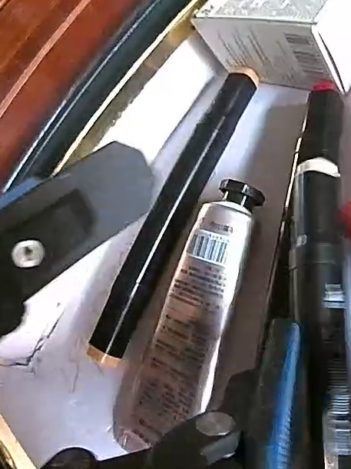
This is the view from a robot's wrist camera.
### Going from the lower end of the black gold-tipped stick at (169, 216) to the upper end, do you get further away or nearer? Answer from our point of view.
further away

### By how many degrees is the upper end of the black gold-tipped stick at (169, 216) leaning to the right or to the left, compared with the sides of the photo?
to the right by 27 deg

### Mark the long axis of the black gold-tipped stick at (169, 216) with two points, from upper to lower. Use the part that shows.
(248, 76) and (101, 361)

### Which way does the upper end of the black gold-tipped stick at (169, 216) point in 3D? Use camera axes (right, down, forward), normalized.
(0.45, -0.87, 0.20)

